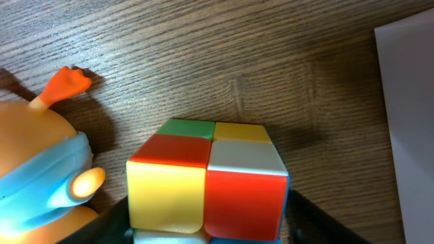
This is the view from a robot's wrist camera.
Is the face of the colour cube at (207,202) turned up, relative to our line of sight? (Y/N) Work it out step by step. Normal (right, down, forward): [-0.04, 0.27, -0.96]
Result: N
